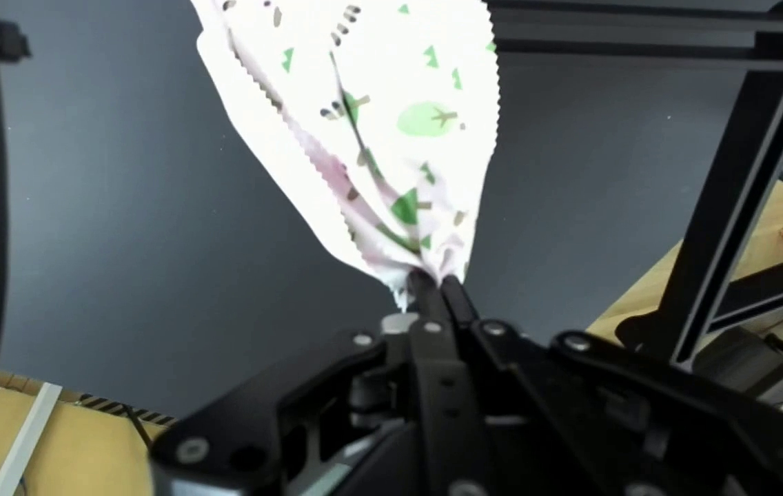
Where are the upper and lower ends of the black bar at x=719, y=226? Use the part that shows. x=773, y=73 and x=670, y=362
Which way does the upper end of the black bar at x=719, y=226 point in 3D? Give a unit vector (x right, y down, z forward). x=-0.03, y=-0.85, z=-0.53
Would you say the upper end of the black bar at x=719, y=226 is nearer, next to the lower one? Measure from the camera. yep
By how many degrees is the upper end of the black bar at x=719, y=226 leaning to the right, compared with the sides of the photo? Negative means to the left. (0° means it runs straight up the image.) 20
